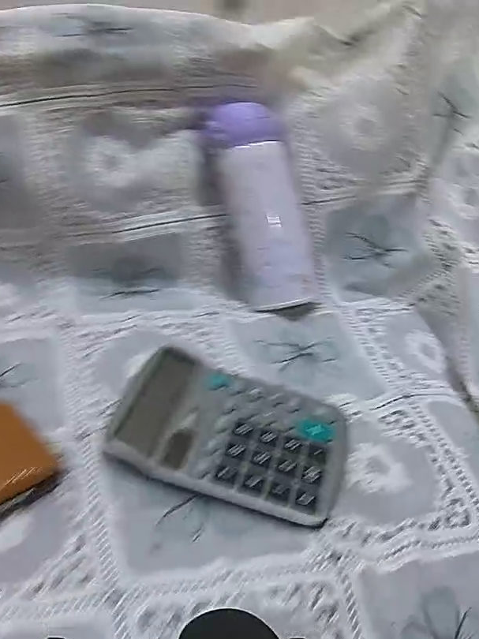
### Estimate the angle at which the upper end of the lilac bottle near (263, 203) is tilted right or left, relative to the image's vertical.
Left by 16°

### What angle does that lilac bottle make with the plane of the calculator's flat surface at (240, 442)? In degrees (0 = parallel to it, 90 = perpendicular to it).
55°

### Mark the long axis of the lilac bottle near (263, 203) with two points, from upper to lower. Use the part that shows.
(232, 102) and (290, 307)

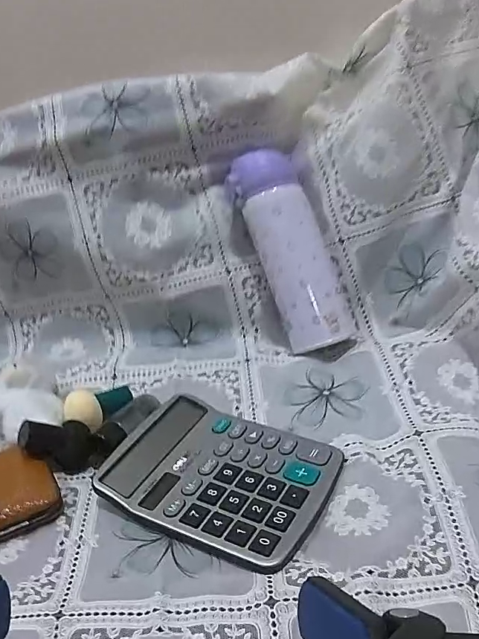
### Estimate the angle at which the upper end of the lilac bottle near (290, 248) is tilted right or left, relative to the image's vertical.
Left by 21°

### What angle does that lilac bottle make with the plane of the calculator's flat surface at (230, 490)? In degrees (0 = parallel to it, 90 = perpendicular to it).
55°

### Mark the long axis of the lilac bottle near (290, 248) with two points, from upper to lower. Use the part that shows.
(251, 151) and (325, 347)

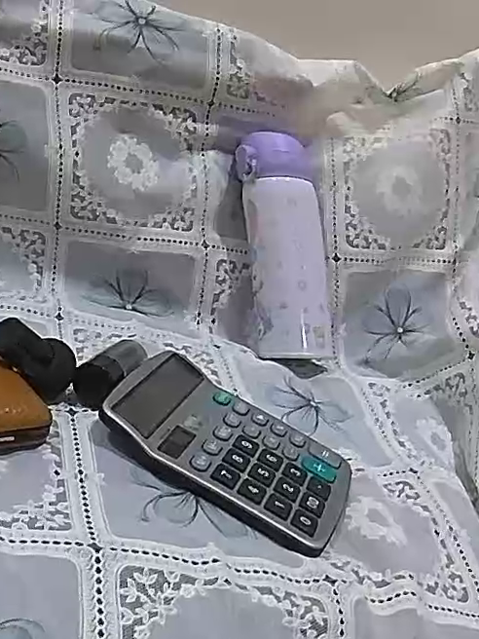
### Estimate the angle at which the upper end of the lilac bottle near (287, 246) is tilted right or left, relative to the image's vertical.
Left by 5°

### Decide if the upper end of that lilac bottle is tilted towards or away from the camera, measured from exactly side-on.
Away

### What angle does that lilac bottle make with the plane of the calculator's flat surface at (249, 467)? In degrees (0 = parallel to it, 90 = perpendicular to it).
56°

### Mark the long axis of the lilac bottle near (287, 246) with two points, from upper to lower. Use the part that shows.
(272, 131) and (294, 362)

